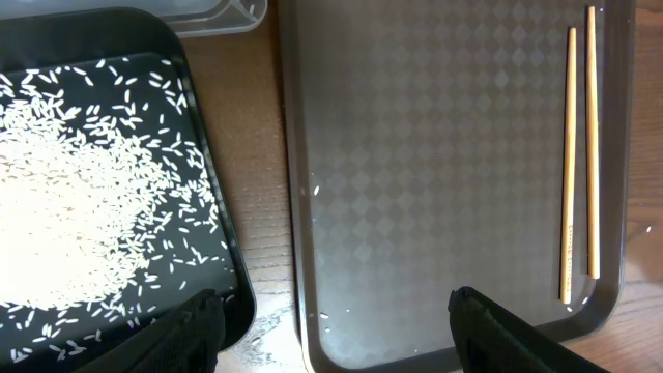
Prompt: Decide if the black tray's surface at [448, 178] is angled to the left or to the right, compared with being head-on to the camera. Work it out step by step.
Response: Normal (right, down, forward): [0.26, 0.10, -0.96]
Result: Right

